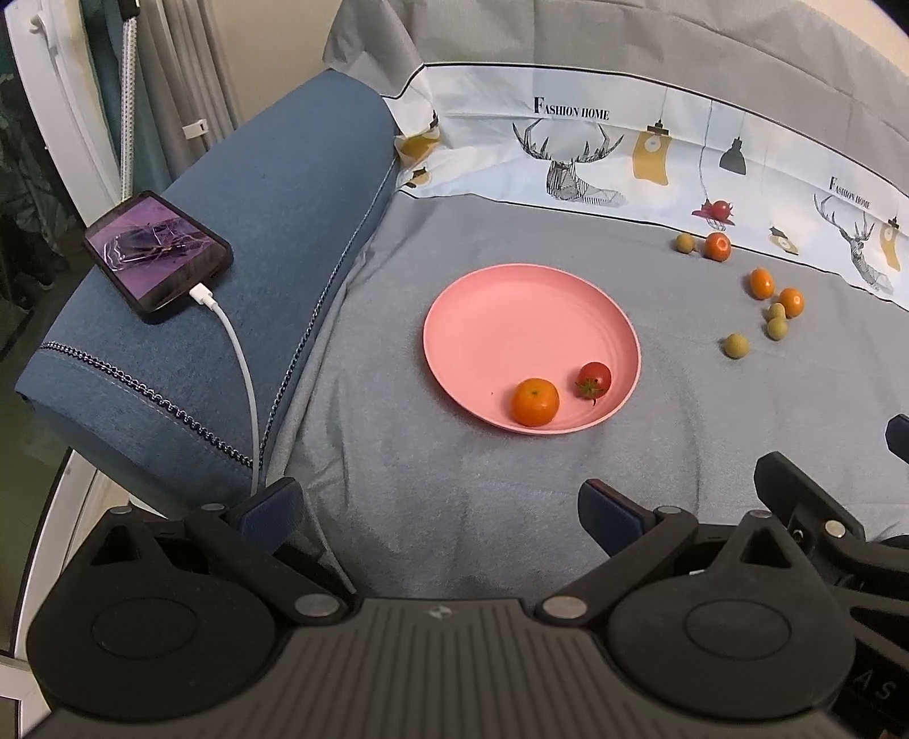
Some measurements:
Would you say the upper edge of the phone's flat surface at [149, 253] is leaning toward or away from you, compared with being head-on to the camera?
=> away
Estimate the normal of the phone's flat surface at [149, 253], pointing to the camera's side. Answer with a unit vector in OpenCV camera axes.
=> (0.17, -0.56, -0.81)
